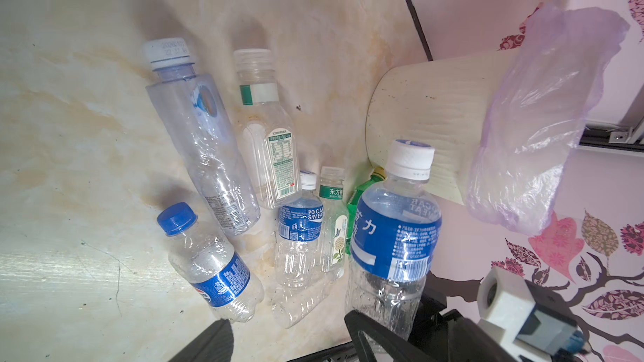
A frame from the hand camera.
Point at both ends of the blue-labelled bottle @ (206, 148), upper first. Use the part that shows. (160, 39) and (242, 232)
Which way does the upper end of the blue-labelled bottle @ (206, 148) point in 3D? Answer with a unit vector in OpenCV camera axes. [-0.21, -0.90, -0.39]
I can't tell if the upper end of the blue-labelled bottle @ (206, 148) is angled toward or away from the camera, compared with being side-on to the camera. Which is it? Toward.
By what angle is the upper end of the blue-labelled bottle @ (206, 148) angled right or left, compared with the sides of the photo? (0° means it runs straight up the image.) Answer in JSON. {"direction": "left", "degrees": 23}
